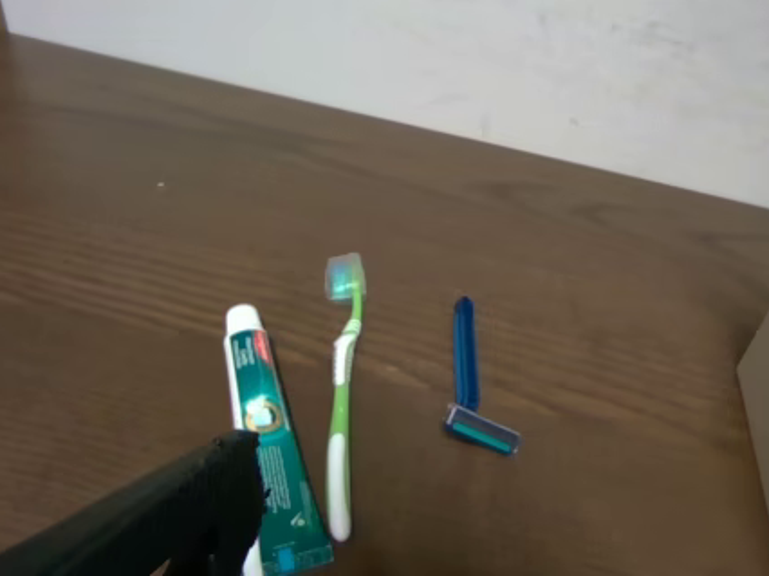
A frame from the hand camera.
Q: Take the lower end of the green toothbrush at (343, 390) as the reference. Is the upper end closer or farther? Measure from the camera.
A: Farther.
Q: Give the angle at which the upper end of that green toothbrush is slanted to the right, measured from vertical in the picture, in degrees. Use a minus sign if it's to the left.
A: 3
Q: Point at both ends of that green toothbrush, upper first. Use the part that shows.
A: (351, 253) and (334, 541)
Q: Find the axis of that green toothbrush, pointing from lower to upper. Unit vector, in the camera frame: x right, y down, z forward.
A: (-0.01, -0.62, 0.78)
